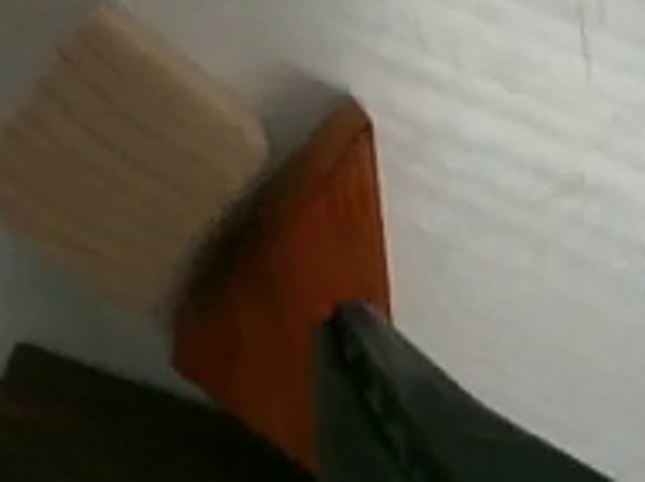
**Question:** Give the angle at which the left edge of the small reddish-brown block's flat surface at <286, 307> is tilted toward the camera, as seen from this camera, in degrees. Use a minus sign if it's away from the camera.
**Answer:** 3

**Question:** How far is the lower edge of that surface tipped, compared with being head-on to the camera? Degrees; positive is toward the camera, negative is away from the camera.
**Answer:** -16

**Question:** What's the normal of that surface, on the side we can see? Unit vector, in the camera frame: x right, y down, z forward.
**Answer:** (0.08, 0.23, -0.97)

